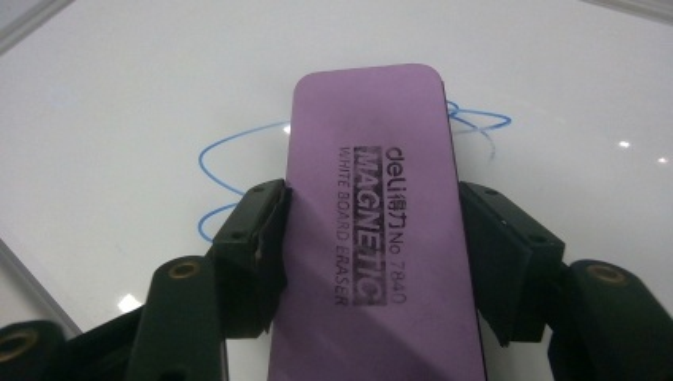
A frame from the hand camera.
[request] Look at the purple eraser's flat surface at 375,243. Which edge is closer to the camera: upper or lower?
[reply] lower
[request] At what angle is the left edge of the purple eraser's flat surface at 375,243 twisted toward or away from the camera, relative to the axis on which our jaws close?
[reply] away by 7°
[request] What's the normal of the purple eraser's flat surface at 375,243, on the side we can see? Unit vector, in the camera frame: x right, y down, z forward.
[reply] x=-0.12, y=-0.37, z=-0.92
